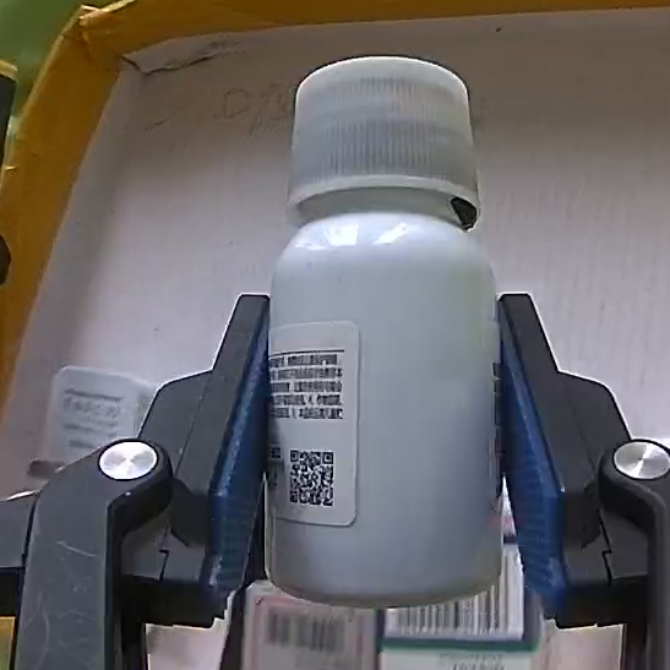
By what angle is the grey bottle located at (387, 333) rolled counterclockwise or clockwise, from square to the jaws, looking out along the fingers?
0°

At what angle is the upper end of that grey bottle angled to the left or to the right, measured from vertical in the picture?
0°

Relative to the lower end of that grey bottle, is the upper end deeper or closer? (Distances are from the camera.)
deeper

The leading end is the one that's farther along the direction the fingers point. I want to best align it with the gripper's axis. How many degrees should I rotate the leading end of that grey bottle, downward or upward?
turn it 50° down

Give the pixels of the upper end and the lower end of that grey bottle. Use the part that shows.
(385, 56) and (388, 608)

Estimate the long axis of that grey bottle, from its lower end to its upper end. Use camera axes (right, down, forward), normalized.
(0.01, -0.98, 0.18)

